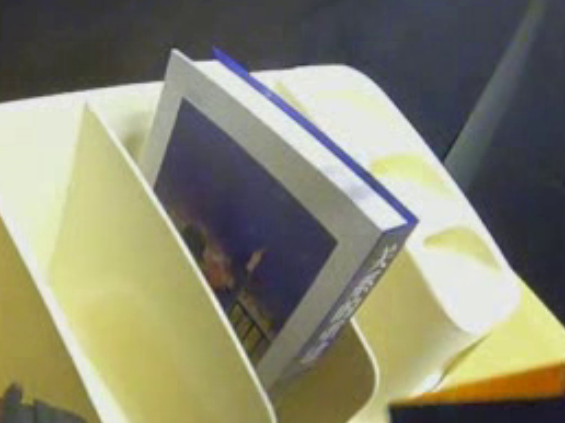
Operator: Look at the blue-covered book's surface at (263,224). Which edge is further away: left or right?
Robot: left
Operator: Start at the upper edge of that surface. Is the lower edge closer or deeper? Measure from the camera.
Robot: deeper
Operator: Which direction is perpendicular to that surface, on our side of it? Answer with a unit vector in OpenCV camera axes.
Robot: [-0.68, 0.16, -0.71]
